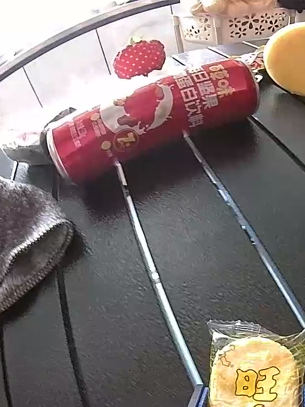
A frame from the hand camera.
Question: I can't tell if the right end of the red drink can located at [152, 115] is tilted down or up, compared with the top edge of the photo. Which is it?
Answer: Up.

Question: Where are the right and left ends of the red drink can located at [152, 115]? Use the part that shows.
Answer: [256, 83] and [55, 166]

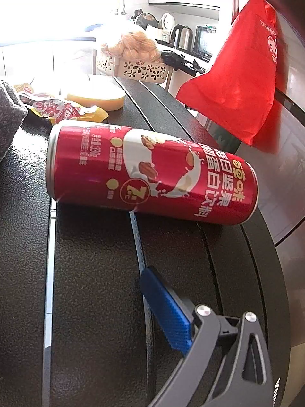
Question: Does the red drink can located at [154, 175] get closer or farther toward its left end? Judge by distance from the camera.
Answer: Closer.

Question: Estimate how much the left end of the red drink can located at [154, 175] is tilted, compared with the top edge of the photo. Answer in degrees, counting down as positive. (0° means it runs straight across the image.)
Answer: -14

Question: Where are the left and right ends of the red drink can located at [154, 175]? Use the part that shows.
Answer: [47, 155] and [256, 208]

